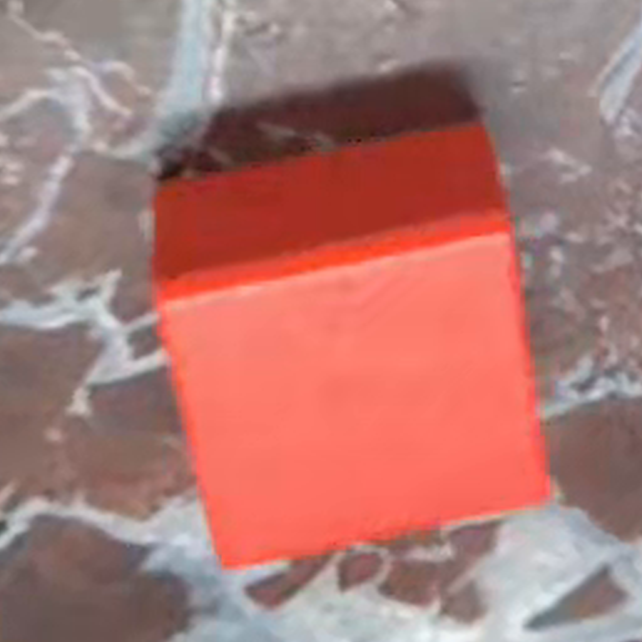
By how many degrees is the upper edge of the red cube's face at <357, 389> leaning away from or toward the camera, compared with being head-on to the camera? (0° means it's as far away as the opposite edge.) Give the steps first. Normal (right, down, forward): [0.07, 0.59, -0.80]
Result: Toward by 38 degrees
